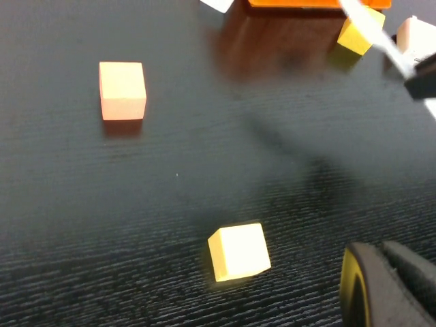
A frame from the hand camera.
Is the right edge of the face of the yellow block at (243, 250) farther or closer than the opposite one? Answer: farther
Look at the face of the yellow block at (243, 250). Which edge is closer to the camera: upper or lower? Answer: lower
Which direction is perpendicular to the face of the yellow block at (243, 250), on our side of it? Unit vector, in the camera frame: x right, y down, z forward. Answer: [0.26, -0.41, -0.87]
